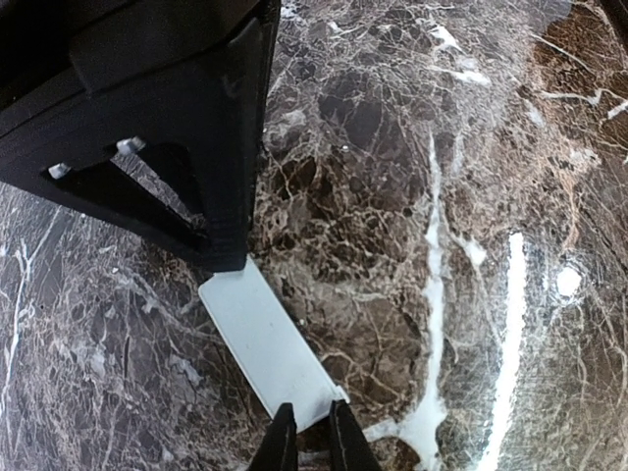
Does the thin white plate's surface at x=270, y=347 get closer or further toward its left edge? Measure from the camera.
Further.
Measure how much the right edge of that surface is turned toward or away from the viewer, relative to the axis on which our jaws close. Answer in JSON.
{"direction": "toward", "degrees": 13}
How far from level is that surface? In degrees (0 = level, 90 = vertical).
0°.
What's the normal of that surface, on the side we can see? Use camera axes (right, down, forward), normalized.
(-0.22, -0.30, -0.93)
